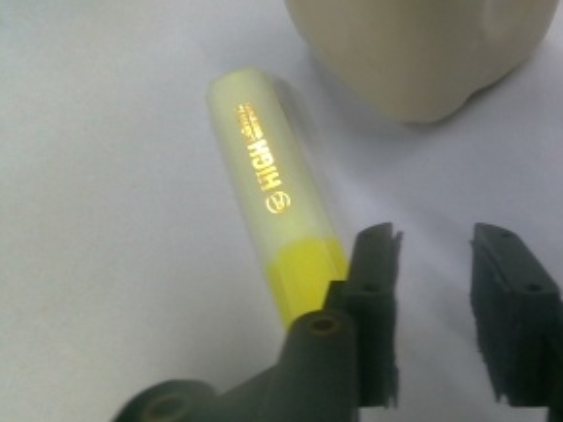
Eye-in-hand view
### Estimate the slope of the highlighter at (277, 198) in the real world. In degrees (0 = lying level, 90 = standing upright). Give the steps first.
Ends: upper (233, 72); lower (319, 314)
Axis, lower to upper (right, down, forward): x=-0.27, y=-0.80, z=0.53
Up: x=-0.31, y=-0.43, z=-0.85
Result: 1 degree.

